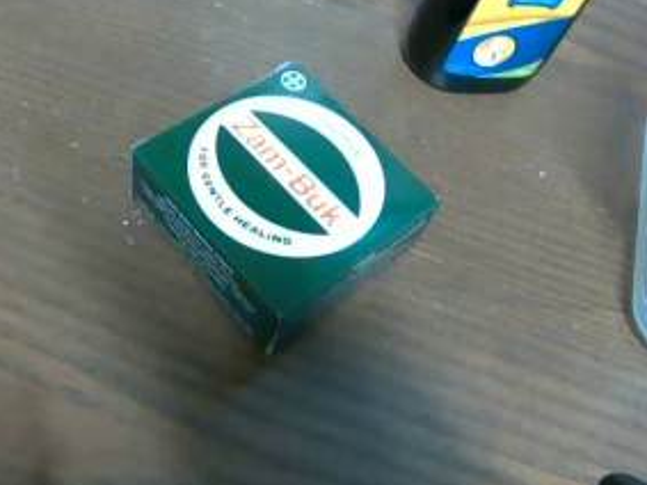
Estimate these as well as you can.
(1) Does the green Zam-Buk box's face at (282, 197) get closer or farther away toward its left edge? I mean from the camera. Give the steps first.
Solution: Normal (right, down, forward): [0.23, -0.50, -0.84]
Result: closer
